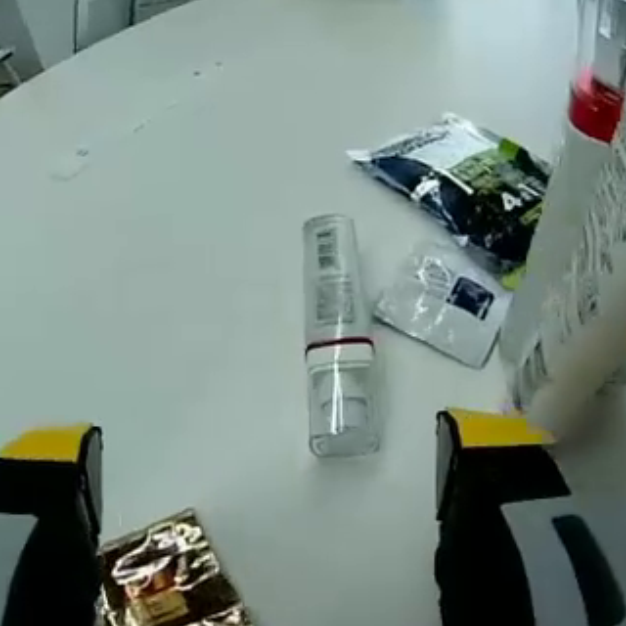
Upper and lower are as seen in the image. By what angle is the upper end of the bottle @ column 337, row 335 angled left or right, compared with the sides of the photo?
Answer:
left by 4 degrees
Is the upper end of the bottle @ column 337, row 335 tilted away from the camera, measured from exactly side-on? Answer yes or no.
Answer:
yes
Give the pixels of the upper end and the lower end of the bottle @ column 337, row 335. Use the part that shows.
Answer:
column 325, row 215 and column 344, row 455
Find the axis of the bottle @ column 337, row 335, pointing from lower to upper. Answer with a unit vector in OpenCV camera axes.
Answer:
x=-0.05, y=-0.85, z=0.53
